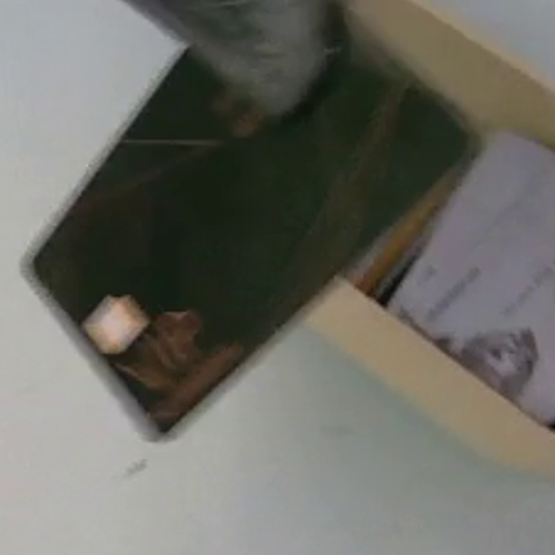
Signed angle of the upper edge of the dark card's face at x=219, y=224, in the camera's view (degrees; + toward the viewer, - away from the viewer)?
-3
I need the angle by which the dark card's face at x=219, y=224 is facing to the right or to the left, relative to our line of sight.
to the left by 29°
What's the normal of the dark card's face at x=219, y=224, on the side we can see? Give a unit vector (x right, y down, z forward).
x=-0.43, y=-0.01, z=-0.90
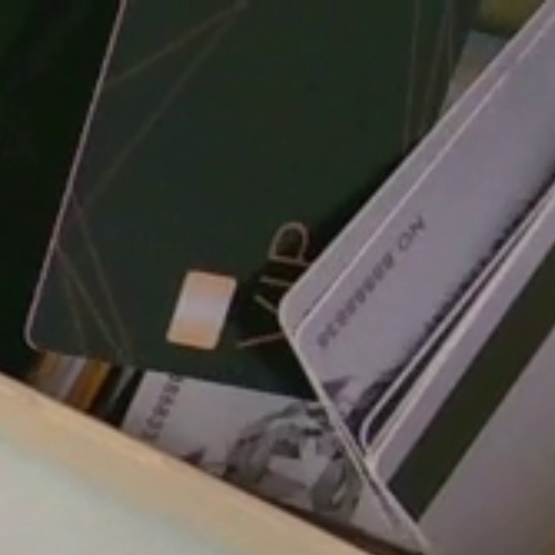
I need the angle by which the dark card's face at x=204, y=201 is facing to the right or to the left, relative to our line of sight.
to the left by 6°
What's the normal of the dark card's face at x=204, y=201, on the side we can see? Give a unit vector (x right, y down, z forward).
x=-0.05, y=-0.35, z=-0.94
